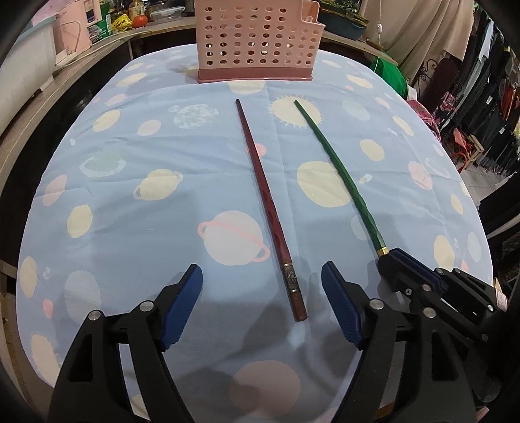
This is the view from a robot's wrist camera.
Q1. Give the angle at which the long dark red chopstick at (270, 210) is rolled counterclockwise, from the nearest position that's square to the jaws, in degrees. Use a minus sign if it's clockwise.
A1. 18

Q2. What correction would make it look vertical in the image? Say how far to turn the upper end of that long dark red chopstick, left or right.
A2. turn it 16° right

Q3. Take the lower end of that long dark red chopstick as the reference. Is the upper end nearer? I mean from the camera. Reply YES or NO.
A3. NO

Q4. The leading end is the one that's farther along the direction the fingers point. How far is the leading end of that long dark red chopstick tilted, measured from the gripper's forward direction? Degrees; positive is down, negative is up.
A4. -47

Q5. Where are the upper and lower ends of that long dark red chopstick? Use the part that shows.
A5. (236, 99) and (301, 321)

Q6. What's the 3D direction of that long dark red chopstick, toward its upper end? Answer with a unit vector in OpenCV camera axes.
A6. (-0.23, -0.87, 0.44)

